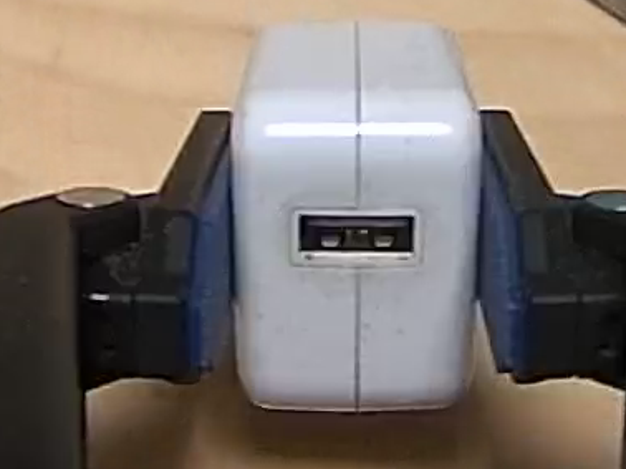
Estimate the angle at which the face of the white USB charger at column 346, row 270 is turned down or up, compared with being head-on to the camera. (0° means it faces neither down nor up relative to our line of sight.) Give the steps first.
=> Normal (right, down, forward): (-0.04, 0.46, -0.89)
Result: Down by 29°
